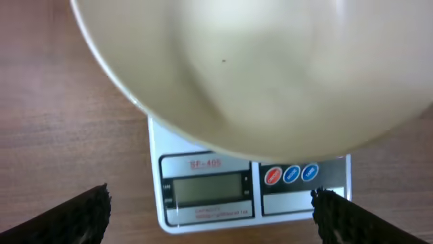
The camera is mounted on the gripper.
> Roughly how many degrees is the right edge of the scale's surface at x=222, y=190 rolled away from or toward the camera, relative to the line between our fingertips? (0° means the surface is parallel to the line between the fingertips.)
4 degrees away
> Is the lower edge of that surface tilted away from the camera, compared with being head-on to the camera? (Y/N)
Y
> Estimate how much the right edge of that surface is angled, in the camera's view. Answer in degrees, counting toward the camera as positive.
-5
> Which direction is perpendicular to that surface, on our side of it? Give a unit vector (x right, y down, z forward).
[0.06, 0.07, -1.00]
